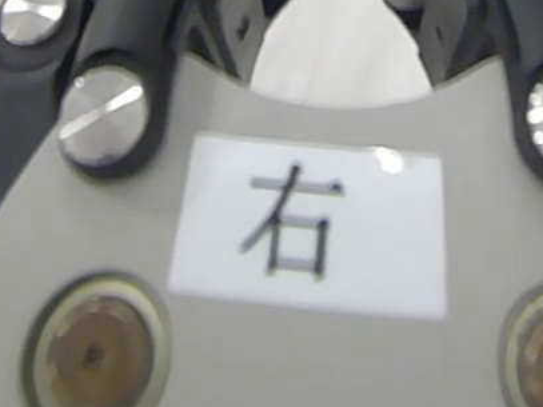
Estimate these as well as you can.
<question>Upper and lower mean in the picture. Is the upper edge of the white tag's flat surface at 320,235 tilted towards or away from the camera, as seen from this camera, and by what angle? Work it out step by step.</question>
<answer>Normal (right, down, forward): (-0.04, -0.26, -0.97)
Result: away by 13°</answer>
